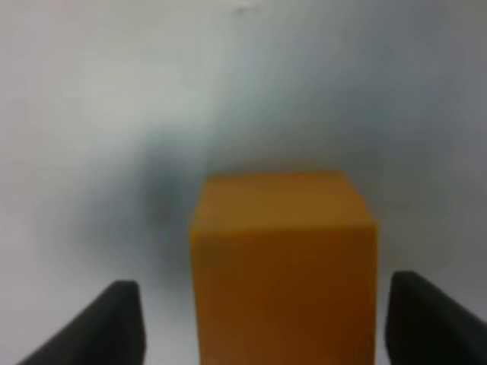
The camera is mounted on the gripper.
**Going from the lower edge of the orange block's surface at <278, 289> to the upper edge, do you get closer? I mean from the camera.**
Yep.

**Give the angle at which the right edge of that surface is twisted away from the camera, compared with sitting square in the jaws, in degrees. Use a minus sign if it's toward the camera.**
0

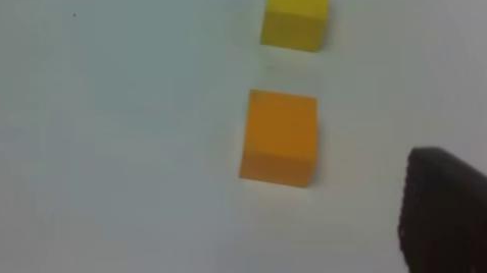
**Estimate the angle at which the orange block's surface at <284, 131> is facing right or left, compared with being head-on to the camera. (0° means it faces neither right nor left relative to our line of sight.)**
8 degrees right.

